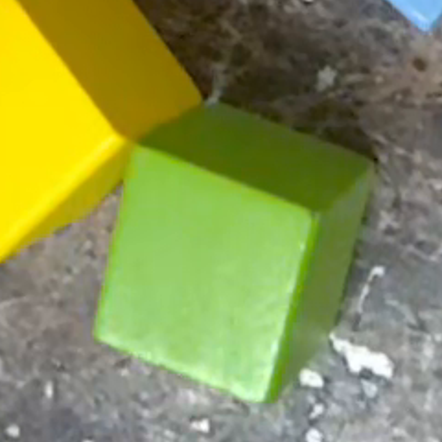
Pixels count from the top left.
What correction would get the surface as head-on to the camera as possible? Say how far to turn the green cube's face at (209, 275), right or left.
turn it right by 24°
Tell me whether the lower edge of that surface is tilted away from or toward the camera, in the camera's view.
away from the camera
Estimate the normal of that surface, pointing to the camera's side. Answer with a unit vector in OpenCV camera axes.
x=-0.38, y=0.27, z=-0.89
